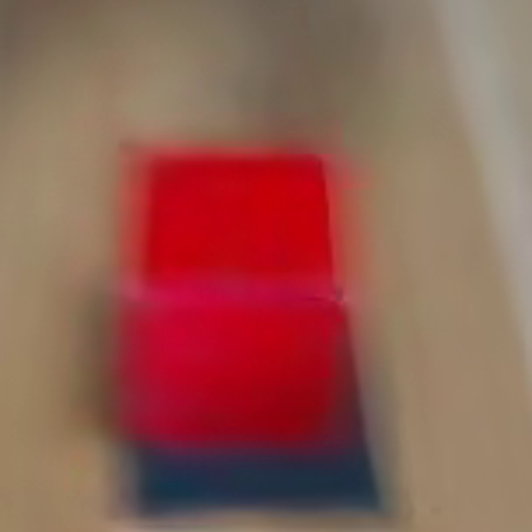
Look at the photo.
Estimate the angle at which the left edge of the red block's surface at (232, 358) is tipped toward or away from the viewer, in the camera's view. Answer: 2 deg toward
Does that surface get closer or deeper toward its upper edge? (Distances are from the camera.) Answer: closer
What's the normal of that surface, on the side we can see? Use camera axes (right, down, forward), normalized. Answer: (0.04, 0.66, -0.75)
